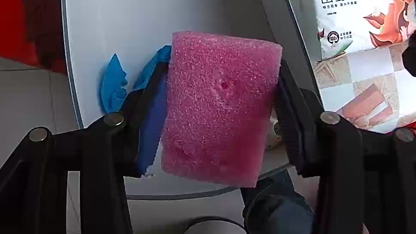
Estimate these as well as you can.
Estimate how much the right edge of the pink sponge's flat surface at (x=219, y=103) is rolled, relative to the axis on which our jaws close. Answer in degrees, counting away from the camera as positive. -3
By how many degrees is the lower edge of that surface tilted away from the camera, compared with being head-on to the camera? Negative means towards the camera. 14
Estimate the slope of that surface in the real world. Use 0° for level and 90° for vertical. 9°.
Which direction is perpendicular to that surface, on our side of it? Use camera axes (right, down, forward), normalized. (-0.09, 0.30, -0.95)
